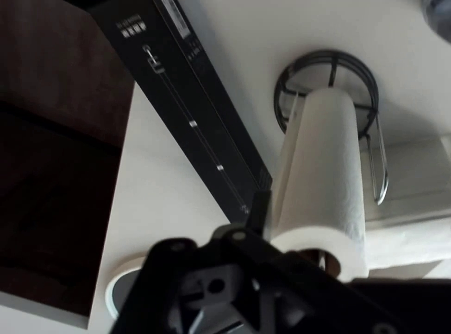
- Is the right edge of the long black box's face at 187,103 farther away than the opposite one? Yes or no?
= No
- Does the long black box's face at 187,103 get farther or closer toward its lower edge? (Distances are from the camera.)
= Farther
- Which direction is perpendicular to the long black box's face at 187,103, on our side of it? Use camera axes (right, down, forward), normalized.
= [-0.17, 0.57, -0.80]
